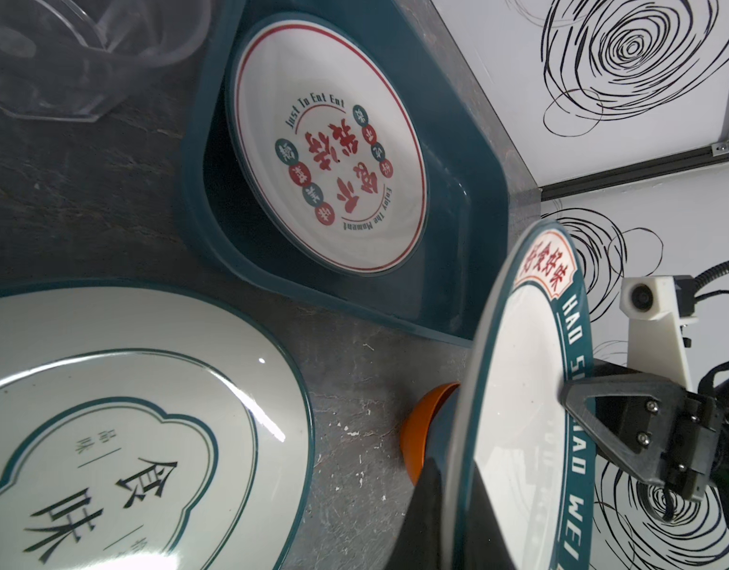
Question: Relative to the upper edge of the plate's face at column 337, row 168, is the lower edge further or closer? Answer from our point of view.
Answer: closer

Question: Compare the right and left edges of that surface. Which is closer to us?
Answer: the left edge

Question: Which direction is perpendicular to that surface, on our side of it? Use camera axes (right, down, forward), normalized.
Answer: [0.64, -0.09, -0.76]

